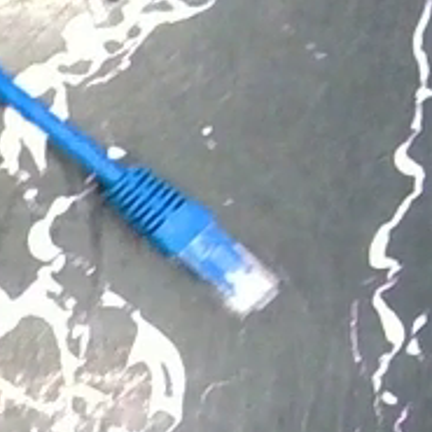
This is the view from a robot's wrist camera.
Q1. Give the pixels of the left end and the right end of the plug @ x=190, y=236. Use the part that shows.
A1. x=115, y=176 and x=269, y=300

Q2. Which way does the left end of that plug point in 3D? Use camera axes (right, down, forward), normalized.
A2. [-0.73, -0.67, -0.16]

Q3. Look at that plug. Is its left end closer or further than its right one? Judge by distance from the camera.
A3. closer

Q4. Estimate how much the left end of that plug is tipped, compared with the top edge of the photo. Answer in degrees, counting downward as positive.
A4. -39

